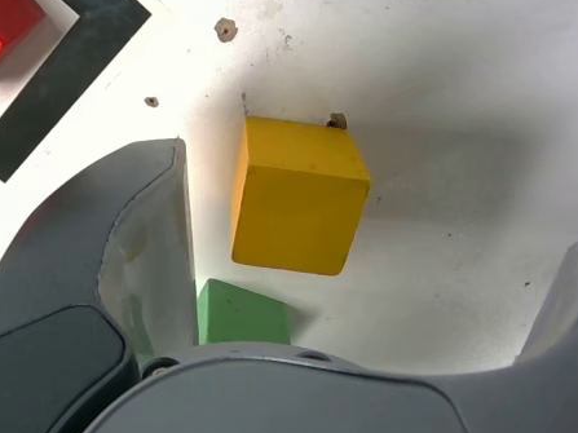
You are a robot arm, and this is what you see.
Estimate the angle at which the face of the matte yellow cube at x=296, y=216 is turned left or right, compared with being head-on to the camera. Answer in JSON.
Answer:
{"direction": "right", "degrees": 7}
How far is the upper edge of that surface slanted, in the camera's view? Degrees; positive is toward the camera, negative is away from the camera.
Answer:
33
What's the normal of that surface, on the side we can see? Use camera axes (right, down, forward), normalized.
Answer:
(0.09, 0.54, -0.83)
